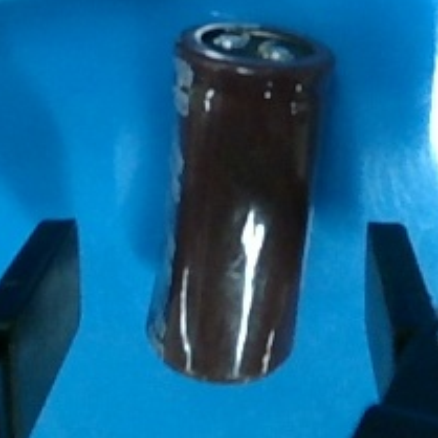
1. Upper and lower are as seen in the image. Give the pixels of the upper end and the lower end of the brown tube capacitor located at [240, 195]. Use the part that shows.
[261, 25] and [217, 383]
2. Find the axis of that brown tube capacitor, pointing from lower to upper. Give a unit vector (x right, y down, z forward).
(0.10, -0.90, -0.43)
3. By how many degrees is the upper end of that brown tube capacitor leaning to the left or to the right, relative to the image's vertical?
Right by 7 degrees.
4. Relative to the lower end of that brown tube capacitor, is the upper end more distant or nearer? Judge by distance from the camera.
Nearer.
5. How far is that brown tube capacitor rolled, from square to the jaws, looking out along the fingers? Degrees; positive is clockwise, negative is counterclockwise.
8
